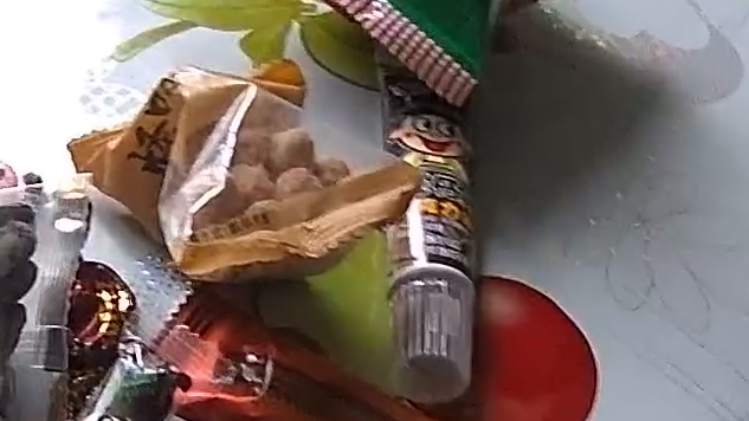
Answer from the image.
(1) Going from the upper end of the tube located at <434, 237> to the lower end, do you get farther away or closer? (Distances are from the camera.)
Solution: Closer
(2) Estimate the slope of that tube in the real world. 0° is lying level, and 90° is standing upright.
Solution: 4°
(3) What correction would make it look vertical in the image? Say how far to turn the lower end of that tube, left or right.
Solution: Turn it 1° left
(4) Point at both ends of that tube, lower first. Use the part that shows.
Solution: <433, 406> and <429, 69>
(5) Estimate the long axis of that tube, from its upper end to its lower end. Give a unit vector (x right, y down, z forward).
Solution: [-0.04, 0.70, -0.71]
